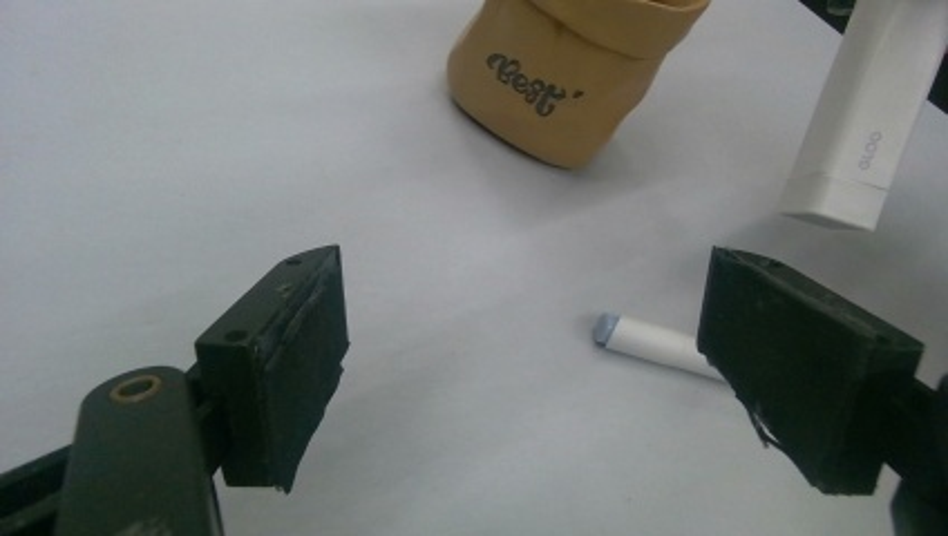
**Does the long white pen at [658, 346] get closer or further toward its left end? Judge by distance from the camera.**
closer

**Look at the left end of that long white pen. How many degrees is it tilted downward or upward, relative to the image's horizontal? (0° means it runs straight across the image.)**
20° up

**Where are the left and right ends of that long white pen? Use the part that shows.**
[596, 324] and [726, 370]

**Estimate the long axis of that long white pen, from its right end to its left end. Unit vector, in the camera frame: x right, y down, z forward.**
(-0.93, -0.33, -0.18)

